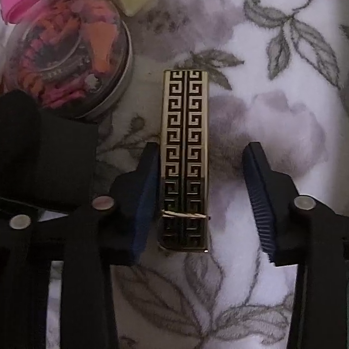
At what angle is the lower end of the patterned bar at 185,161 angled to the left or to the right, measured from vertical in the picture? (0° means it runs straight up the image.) 2° left
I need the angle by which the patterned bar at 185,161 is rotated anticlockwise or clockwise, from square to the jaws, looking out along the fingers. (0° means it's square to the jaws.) 1° clockwise
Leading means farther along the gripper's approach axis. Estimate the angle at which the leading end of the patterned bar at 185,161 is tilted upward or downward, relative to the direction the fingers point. 55° up
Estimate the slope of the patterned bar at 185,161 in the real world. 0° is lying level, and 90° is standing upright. 4°
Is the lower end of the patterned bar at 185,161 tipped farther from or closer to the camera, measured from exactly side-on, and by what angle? 3° closer
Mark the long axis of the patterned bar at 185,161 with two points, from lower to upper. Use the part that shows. 182,251 and 188,70
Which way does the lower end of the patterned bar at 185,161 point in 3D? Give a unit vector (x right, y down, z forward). (-0.04, 1.00, 0.00)
